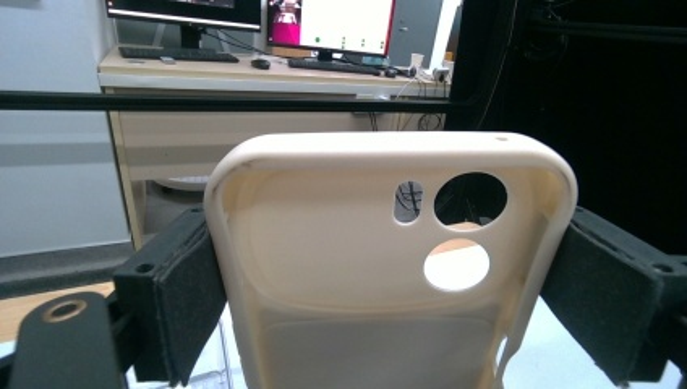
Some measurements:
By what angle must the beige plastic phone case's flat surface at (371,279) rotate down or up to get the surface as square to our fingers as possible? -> Turn it up by 4 degrees
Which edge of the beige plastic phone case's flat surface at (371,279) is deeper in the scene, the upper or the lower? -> The lower edge
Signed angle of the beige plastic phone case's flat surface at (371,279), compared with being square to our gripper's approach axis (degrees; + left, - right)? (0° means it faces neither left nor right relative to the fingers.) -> -3
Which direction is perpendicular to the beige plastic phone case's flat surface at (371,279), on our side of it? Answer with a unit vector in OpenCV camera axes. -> (0.05, 0.39, -0.92)
